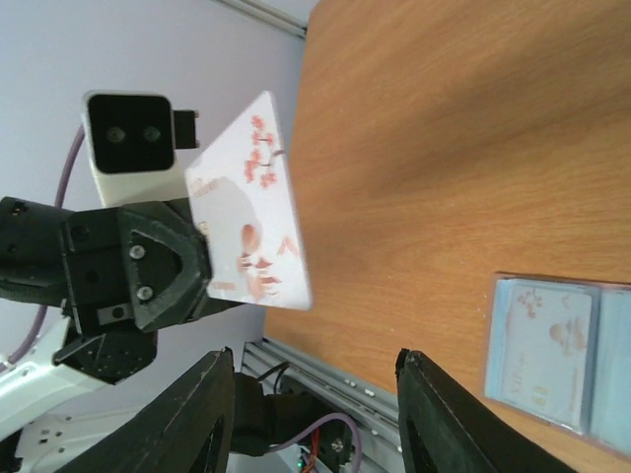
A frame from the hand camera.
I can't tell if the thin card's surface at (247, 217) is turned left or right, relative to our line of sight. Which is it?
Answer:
left
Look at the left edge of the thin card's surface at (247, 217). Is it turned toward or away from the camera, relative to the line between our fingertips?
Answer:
away from the camera
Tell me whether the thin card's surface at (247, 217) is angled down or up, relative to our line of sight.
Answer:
down
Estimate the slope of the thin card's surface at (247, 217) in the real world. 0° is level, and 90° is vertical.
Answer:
21°
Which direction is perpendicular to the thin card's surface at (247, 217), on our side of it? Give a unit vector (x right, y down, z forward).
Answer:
(-0.82, 0.17, -0.55)
